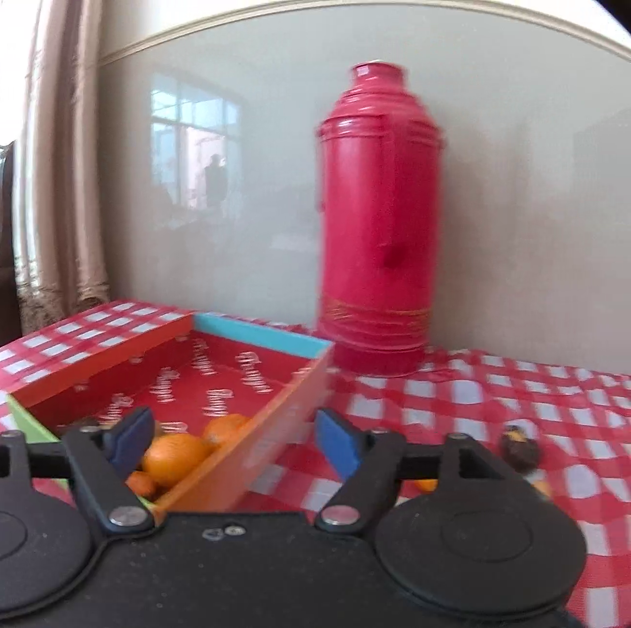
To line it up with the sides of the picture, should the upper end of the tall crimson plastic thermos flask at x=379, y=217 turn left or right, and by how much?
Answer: 0°
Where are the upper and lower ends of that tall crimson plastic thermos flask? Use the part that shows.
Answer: x=371, y=61 and x=369, y=374
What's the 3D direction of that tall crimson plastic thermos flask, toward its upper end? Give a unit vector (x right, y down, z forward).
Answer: (0.03, -0.95, -0.32)
